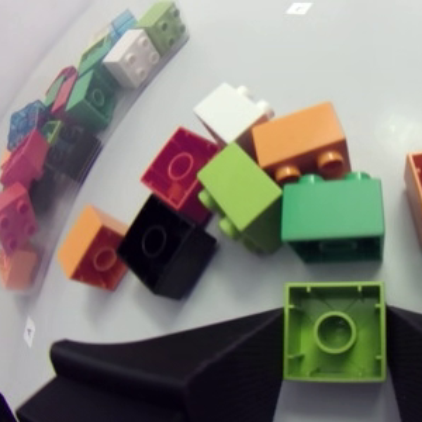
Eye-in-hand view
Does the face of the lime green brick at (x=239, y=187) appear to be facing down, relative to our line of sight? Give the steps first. Normal (right, down, forward): [-0.45, -0.37, -0.81]
Result: Nope
